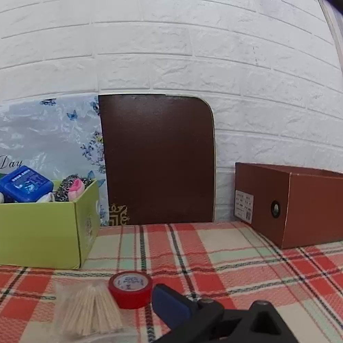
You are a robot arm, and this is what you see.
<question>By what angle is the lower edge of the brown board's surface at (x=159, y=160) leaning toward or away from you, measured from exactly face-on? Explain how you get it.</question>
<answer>Normal (right, down, forward): x=0.20, y=0.06, z=-0.98
Result: 1° away from me</answer>
